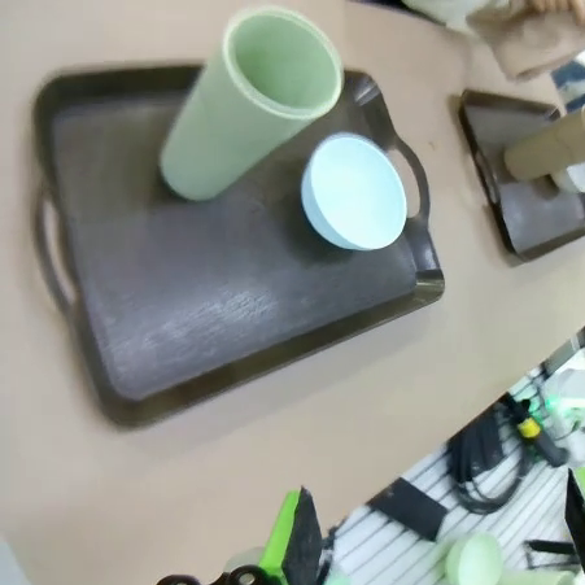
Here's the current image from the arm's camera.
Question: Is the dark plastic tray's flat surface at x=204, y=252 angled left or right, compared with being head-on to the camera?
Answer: Right

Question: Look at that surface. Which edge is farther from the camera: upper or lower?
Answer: The upper edge

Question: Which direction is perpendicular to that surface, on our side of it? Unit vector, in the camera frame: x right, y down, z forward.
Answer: x=0.51, y=-0.20, z=-0.84

